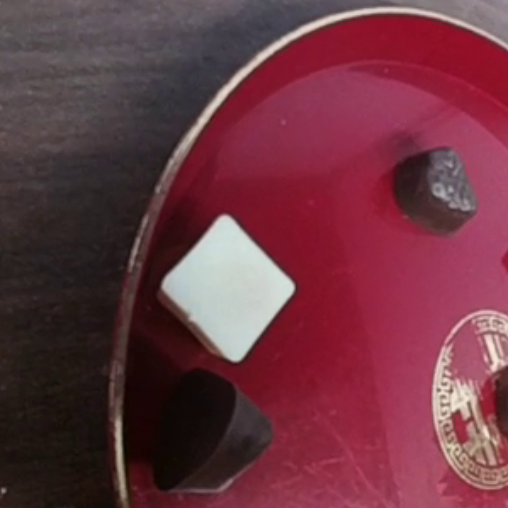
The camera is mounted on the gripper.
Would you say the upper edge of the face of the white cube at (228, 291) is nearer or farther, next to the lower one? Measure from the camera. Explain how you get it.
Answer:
Normal (right, down, forward): [0.46, -0.23, -0.86]
Result: farther
